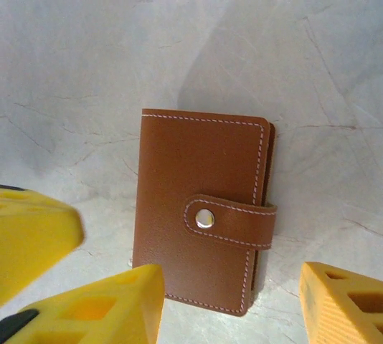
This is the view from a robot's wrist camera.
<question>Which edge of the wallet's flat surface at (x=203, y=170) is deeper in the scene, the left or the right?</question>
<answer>The left edge.</answer>
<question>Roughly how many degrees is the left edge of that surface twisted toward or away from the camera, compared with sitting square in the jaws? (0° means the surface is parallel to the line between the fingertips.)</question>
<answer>Away from the camera by 16 deg.</answer>
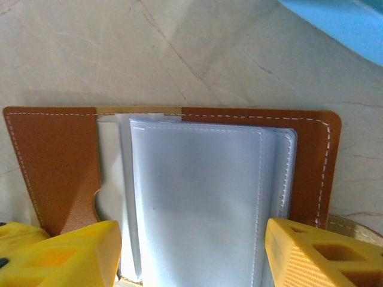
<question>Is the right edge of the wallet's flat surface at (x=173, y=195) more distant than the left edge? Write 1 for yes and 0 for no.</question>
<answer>0</answer>
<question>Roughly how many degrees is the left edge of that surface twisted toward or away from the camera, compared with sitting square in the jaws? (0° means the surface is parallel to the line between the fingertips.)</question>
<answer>Away from the camera by 20 deg.</answer>
